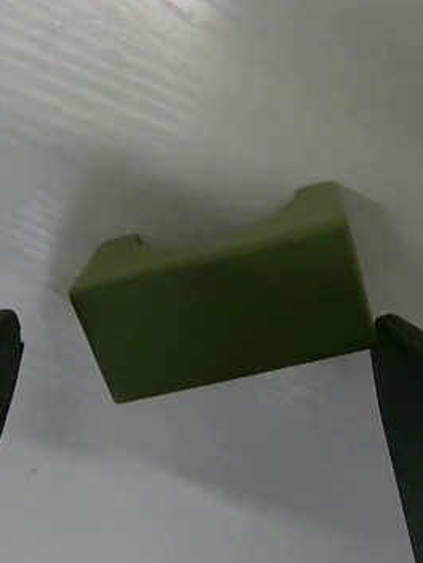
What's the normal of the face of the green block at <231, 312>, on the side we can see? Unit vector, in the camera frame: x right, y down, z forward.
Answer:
[-0.08, 0.41, -0.91]
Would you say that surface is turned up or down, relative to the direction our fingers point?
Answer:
up
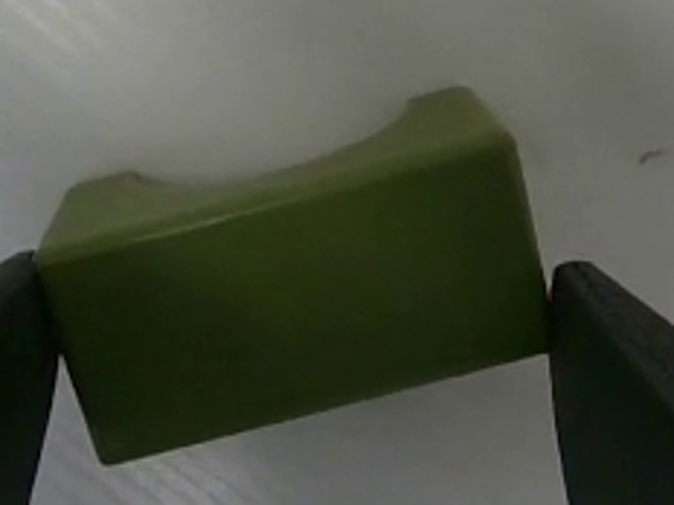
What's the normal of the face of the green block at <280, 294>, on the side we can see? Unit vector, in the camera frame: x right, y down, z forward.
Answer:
[0.04, 0.33, -0.94]
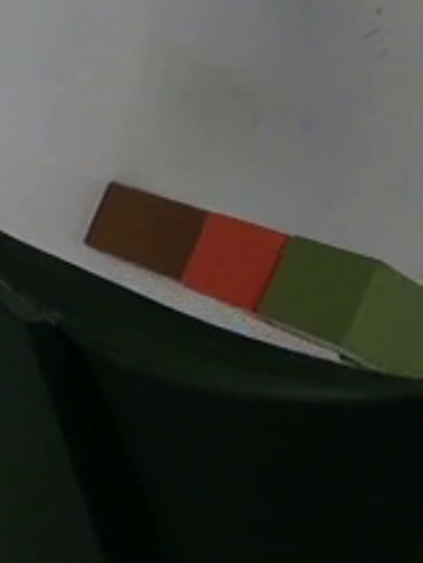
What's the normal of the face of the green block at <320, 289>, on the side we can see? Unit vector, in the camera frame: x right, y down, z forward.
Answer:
[-0.52, -0.21, -0.83]
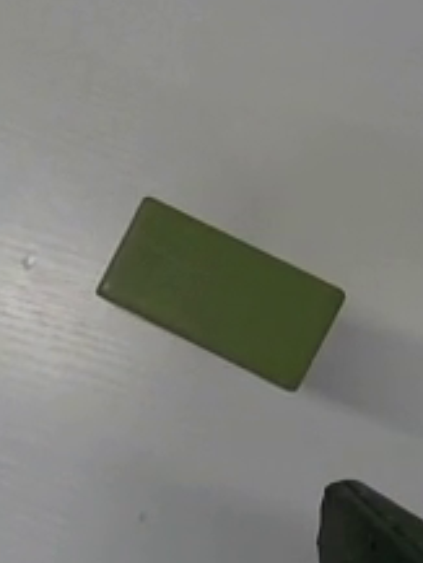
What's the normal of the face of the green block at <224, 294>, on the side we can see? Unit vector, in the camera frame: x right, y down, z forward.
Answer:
[-0.01, -0.08, -1.00]
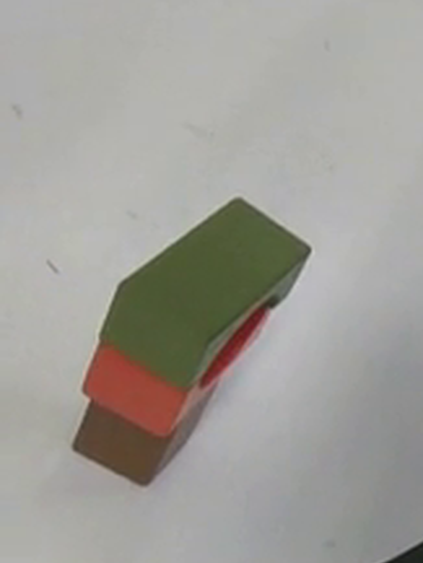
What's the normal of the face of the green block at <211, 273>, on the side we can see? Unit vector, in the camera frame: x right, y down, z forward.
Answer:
[0.29, -0.59, -0.76]
